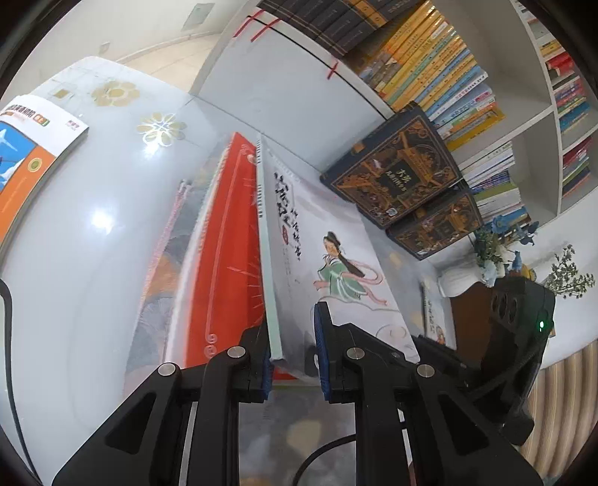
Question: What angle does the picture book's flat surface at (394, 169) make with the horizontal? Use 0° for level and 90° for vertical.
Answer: 87°

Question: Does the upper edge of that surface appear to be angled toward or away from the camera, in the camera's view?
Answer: toward

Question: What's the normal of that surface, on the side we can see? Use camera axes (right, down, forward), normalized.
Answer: [-0.03, 0.78, -0.62]

